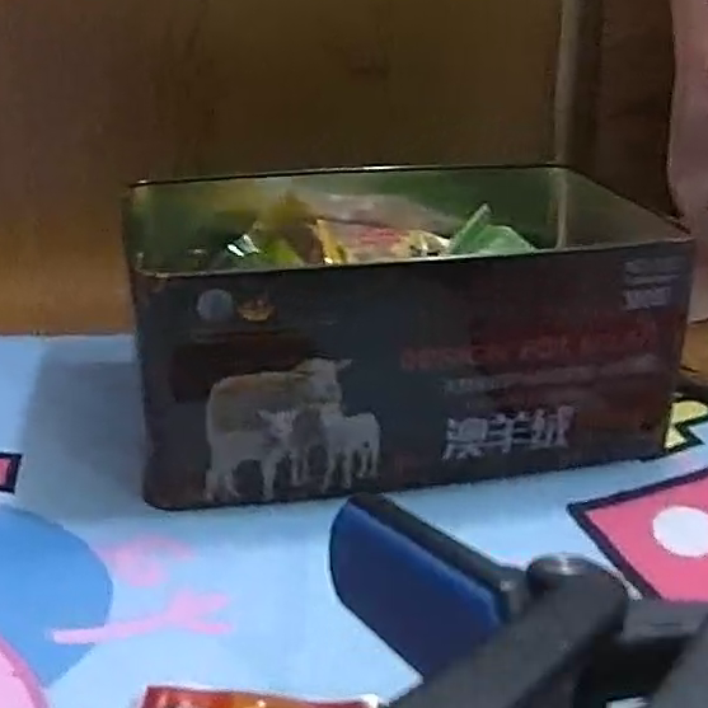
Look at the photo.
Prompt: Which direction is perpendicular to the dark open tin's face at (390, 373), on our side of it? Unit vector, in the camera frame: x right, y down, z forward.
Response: x=0.24, y=0.39, z=-0.89

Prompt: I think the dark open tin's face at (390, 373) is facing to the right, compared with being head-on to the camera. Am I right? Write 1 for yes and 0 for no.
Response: 1

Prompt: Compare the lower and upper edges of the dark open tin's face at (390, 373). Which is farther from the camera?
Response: Lower.

